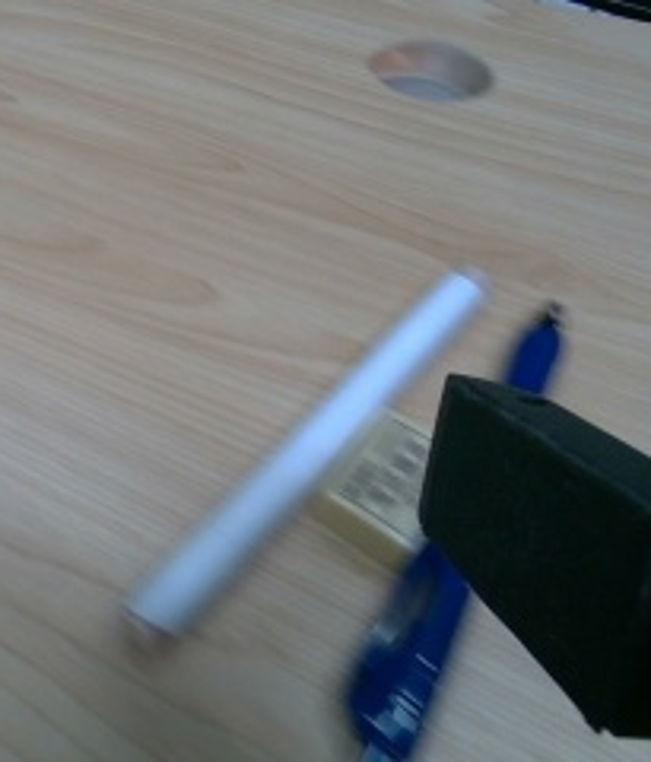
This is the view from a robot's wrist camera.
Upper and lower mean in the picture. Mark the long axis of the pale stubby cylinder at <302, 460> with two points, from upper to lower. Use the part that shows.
<478, 272> and <138, 633>
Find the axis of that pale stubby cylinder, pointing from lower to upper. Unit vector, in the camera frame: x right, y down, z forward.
(0.54, -0.57, 0.63)
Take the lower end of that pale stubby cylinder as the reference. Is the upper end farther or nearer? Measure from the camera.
Farther
